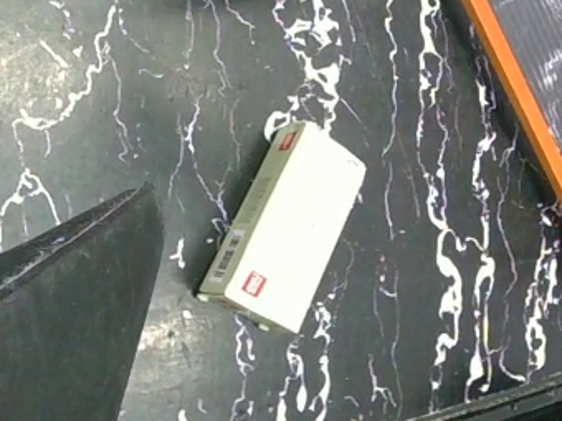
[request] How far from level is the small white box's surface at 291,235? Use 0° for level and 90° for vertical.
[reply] 1°
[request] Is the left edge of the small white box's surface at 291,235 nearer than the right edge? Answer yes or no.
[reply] Yes
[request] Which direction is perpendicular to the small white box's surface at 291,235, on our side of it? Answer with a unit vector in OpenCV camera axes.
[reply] [0.55, 0.03, -0.84]
